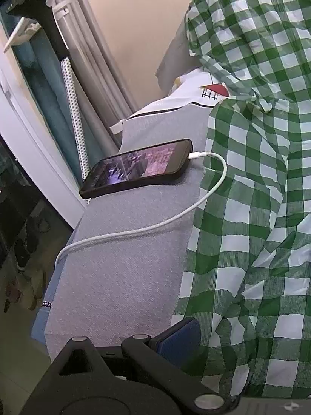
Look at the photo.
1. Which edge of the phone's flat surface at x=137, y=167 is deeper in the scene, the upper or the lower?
Upper
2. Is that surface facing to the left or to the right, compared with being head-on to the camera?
Left
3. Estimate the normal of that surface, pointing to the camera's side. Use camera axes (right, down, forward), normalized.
[-0.39, -0.69, -0.61]
